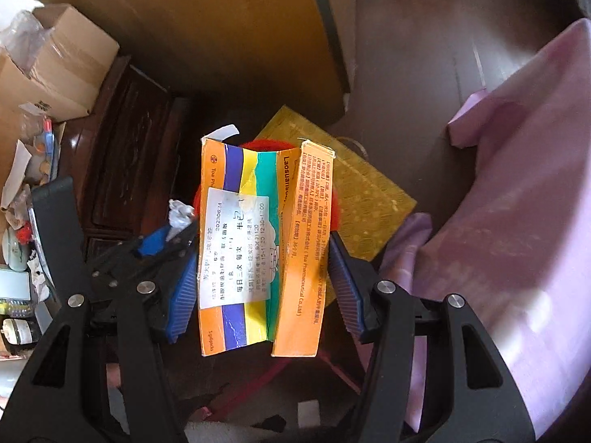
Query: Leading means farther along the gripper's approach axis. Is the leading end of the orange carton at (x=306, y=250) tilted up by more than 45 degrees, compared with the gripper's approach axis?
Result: yes
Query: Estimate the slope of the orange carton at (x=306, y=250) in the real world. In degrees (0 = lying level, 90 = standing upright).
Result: 4 degrees
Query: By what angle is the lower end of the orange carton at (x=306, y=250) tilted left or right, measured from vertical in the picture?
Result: left by 5 degrees
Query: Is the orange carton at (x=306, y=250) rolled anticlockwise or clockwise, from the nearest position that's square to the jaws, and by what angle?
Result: clockwise by 7 degrees
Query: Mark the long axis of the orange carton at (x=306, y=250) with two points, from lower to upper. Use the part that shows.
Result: (x=293, y=358) and (x=313, y=140)
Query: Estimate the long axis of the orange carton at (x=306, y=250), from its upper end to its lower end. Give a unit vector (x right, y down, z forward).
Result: [-0.08, 0.99, -0.12]
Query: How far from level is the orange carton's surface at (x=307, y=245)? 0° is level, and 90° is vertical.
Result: 48 degrees
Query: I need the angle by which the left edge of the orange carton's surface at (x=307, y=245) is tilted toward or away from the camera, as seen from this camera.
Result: toward by 34 degrees
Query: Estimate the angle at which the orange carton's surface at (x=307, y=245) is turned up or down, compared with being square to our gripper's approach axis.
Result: up by 29 degrees
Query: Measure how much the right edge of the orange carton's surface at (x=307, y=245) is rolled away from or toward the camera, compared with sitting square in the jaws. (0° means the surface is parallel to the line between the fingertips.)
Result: away by 24 degrees
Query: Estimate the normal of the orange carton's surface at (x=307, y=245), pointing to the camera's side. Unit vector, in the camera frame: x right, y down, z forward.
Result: [0.52, -0.06, -0.85]
